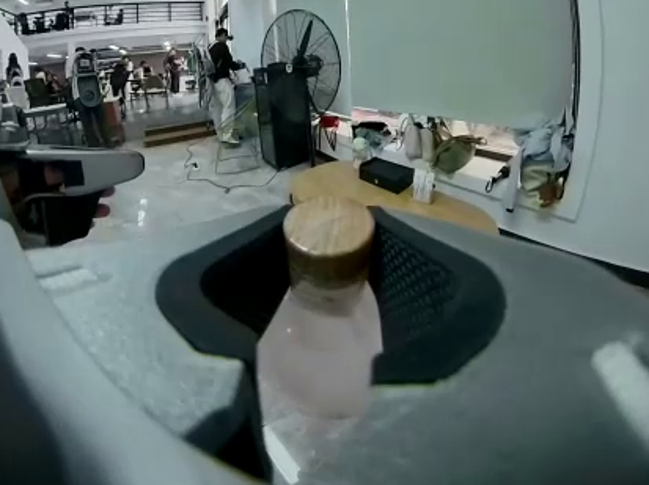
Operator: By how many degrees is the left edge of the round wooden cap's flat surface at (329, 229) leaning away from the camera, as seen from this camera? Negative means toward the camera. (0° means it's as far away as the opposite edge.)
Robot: 2
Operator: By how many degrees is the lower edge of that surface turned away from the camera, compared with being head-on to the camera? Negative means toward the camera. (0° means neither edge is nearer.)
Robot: -31
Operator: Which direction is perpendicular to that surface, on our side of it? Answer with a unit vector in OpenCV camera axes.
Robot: (-0.04, -0.47, -0.88)
